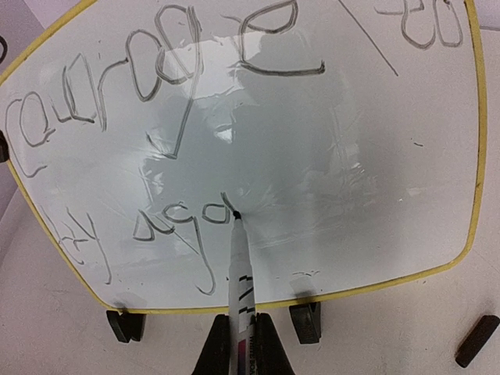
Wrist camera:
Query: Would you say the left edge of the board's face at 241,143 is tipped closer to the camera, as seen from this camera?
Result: Nope.
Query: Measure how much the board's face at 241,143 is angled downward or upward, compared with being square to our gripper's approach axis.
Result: 2 degrees down.
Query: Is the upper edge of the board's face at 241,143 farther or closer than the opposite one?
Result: Closer.
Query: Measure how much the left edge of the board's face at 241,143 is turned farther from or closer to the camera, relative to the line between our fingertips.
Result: 7 degrees farther.
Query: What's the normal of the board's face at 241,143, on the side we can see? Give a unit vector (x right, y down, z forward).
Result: x=-0.11, y=0.47, z=-0.88
